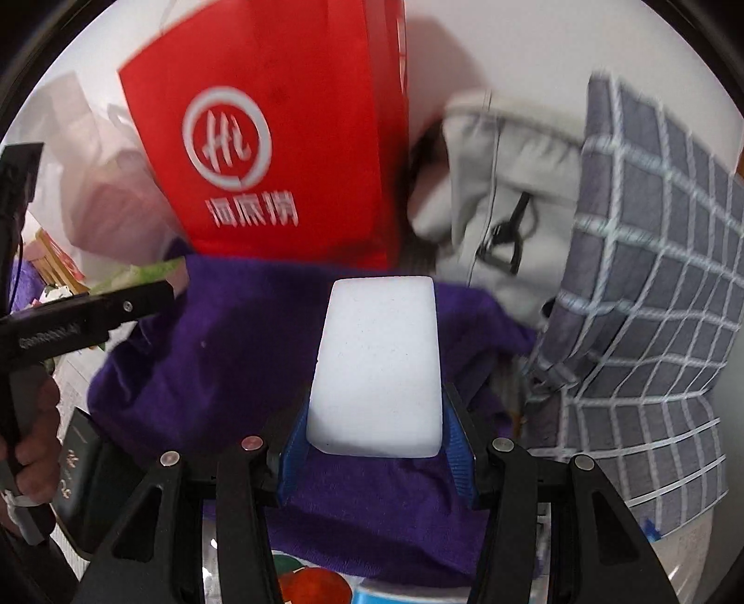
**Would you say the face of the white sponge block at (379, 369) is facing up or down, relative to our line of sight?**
Up.

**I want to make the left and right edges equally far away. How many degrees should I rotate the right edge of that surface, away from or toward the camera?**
Turn it 7° away from the camera.

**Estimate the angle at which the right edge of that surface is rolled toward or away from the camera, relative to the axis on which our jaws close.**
6° toward.

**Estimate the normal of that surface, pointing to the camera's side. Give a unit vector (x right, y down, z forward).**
[-0.13, -0.65, -0.75]

